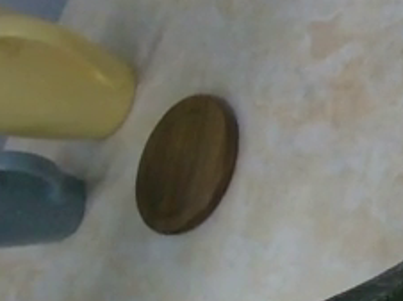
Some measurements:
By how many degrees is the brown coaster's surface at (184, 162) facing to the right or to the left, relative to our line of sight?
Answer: 60° to the left
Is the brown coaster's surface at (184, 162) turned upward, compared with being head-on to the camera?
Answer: yes
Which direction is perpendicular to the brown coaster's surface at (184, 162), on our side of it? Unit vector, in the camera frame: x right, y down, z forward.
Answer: (-0.84, -0.21, -0.51)
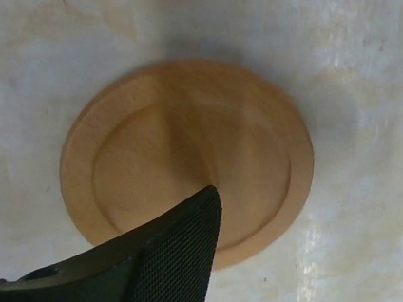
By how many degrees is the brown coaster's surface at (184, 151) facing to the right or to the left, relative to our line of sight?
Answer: 3° to the right
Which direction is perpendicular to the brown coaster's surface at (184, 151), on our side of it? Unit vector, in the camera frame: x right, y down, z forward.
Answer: (0.08, 0.47, -0.88)
